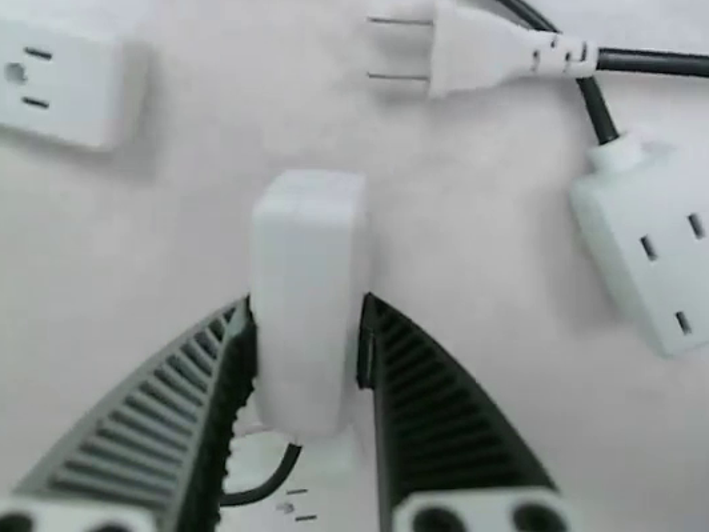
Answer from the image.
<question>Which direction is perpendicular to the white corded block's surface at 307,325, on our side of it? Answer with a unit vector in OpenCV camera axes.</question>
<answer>[0.01, 0.41, -0.91]</answer>
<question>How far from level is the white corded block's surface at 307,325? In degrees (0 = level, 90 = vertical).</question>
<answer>7°</answer>
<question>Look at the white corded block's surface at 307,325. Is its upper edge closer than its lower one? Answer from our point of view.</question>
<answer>yes</answer>
